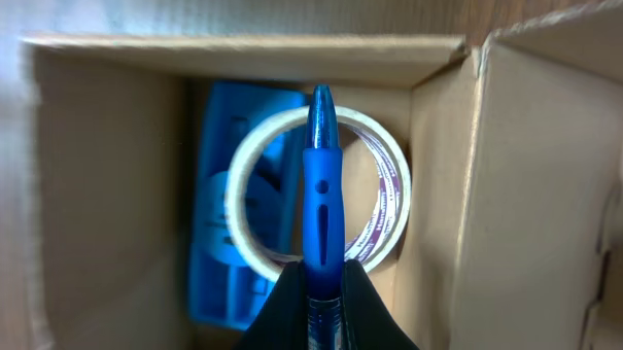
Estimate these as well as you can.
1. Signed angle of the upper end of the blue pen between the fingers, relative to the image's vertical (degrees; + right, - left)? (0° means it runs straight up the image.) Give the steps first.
Ends: upper (321, 85); lower (325, 348)
Result: -1
